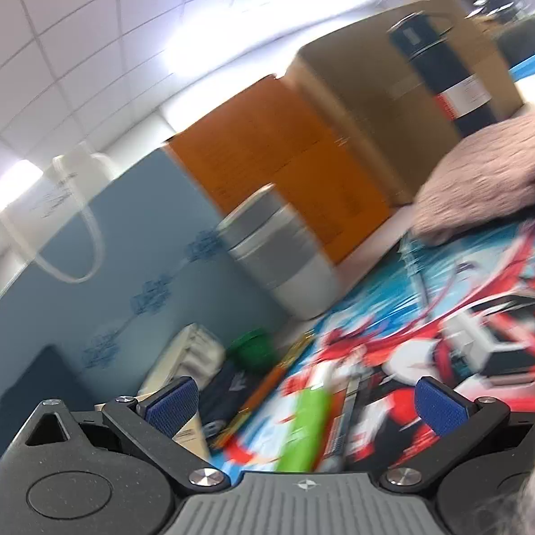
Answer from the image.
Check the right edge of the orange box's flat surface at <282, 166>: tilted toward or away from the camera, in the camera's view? away from the camera
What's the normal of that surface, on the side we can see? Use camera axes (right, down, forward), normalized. [0.17, 0.02, -0.98]
